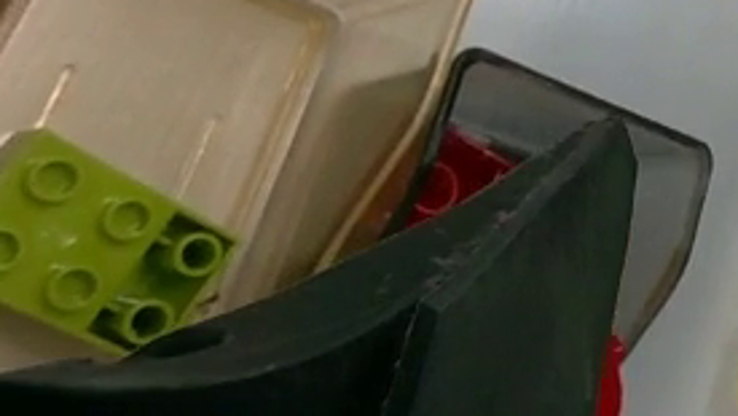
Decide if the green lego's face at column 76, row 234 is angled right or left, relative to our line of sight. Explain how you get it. Normal (right, down, forward): [0.43, 0.04, -0.90]
Result: right
